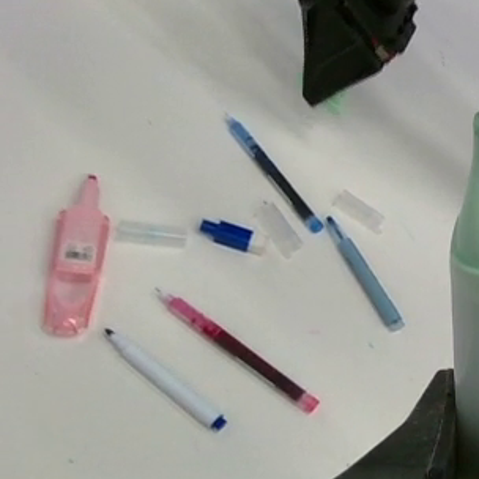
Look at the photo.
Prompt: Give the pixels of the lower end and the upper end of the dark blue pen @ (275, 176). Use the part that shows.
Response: (320, 232) and (227, 116)

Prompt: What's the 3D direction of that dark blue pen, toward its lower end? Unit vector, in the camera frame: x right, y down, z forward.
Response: [0.52, 0.73, -0.44]

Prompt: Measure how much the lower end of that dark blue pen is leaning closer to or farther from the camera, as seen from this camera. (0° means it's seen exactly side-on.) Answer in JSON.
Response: {"direction": "closer", "degrees": 29}

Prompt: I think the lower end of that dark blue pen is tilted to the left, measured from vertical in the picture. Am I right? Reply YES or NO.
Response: NO

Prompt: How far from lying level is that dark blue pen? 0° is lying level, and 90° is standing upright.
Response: 0 deg.

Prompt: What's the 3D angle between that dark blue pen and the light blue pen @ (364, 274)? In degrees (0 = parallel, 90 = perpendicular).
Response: 8 deg.

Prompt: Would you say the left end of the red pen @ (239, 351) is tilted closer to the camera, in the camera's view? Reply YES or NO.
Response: NO

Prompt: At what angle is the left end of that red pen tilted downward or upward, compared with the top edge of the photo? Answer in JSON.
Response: {"direction": "up", "degrees": 36}

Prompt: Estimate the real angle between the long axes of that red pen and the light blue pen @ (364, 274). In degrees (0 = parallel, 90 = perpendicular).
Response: 25 deg.

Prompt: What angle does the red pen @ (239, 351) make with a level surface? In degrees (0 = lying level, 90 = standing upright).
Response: 0 deg.

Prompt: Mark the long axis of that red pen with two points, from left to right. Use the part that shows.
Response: (156, 290) and (316, 408)

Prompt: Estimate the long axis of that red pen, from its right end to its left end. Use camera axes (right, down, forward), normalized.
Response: [-0.75, -0.60, 0.29]

